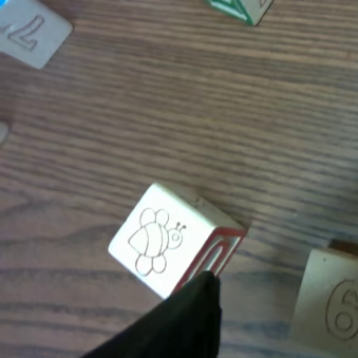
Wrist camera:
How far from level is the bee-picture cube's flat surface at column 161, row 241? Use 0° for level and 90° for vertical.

1 degree

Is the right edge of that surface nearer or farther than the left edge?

nearer

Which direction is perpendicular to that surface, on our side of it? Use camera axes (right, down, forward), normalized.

[-0.54, -0.18, -0.83]

